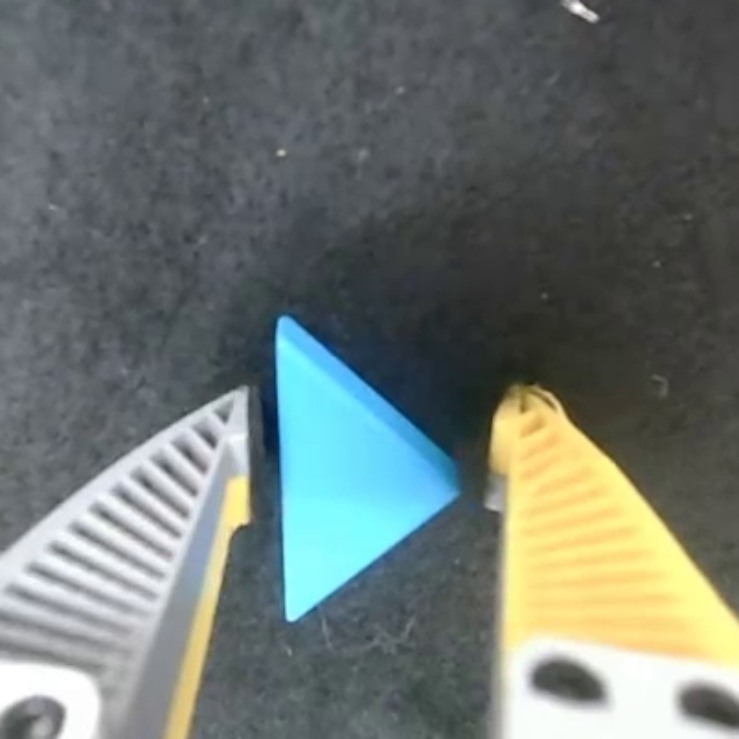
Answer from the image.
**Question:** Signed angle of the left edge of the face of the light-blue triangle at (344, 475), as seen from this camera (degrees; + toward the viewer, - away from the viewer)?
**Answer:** -4

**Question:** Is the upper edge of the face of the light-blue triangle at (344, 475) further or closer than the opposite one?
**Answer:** Closer

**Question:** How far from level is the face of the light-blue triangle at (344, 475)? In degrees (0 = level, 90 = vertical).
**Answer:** 7 degrees

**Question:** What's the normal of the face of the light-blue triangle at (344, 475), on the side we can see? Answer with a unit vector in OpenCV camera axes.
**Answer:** x=-0.03, y=0.43, z=-0.90

